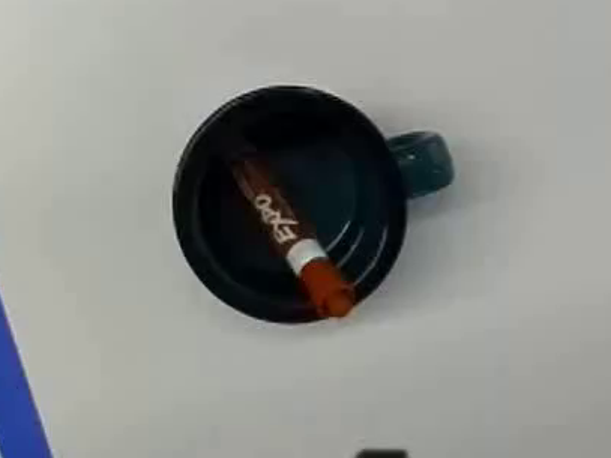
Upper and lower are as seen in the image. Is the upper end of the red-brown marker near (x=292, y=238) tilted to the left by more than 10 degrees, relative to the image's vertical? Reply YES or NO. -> YES
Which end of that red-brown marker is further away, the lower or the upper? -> upper
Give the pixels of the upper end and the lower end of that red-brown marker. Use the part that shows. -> (x=236, y=157) and (x=345, y=315)
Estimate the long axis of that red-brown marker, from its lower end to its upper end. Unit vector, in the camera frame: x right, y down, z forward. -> x=-0.43, y=-0.62, z=0.65
